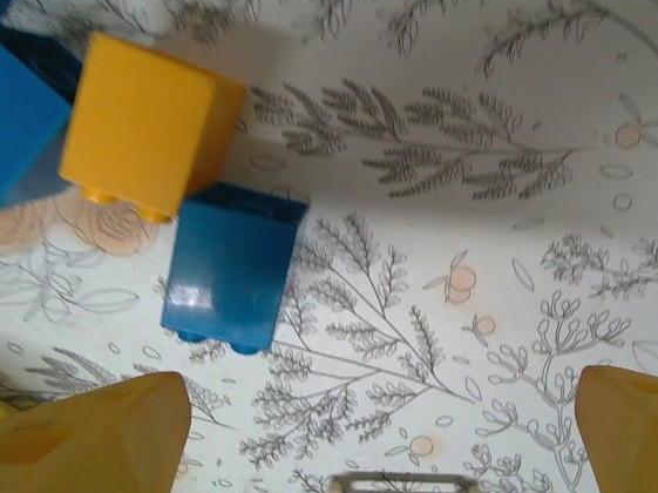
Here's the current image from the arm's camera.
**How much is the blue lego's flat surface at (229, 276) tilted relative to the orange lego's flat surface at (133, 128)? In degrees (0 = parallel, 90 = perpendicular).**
0°

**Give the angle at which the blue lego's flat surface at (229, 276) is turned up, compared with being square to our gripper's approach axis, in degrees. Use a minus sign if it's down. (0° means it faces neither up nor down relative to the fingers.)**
12

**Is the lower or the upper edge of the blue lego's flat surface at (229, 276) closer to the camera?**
Upper

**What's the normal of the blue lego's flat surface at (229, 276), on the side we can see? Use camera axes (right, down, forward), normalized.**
(-0.05, 0.28, -0.96)

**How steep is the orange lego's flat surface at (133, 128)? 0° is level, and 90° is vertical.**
2°

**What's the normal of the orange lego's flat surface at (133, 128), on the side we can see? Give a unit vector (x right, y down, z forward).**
(-0.05, 0.29, -0.96)

